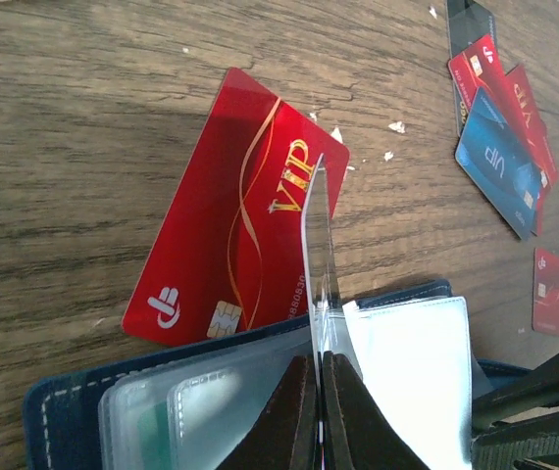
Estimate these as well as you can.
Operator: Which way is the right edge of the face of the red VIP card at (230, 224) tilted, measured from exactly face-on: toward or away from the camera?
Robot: Away.
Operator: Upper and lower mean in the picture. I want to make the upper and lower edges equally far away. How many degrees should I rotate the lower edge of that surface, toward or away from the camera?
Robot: Turn it away from the camera by 7°.
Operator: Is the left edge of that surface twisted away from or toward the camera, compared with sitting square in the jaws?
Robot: Toward.
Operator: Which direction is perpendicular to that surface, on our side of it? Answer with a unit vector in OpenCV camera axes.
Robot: [0.53, -0.09, -0.84]
